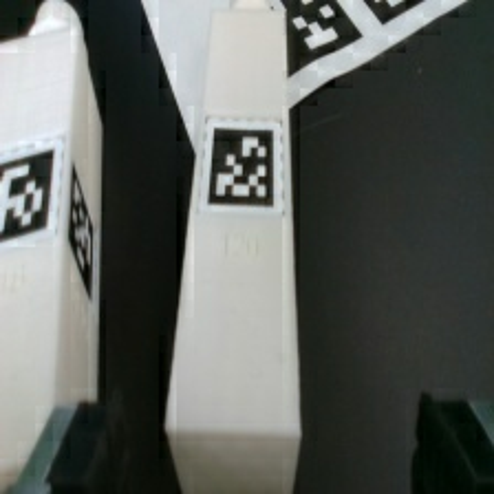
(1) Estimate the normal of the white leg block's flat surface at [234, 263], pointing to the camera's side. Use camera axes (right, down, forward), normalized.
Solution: (-0.02, -0.65, -0.76)
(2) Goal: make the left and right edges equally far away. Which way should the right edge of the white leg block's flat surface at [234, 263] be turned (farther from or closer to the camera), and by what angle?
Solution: turn it farther from the camera by 4 deg
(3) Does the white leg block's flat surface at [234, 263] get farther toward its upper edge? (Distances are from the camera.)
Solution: yes
